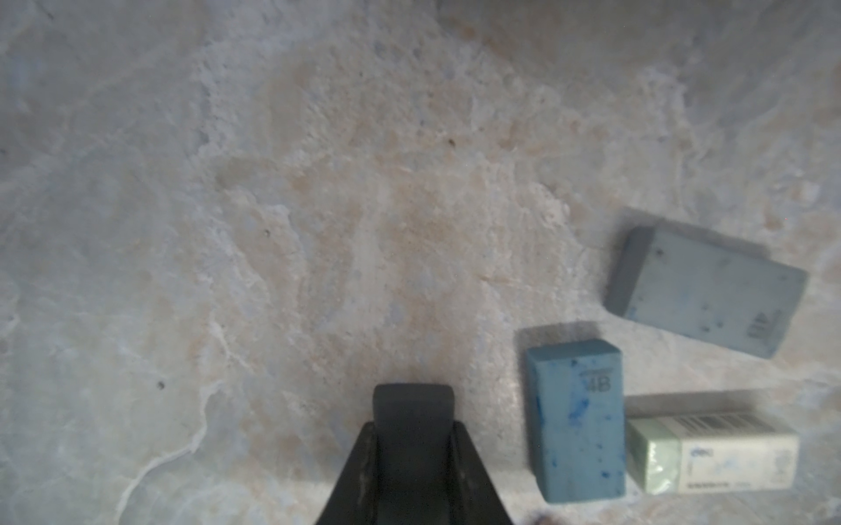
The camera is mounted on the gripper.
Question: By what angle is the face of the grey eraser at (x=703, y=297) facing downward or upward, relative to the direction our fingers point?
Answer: up by 18°

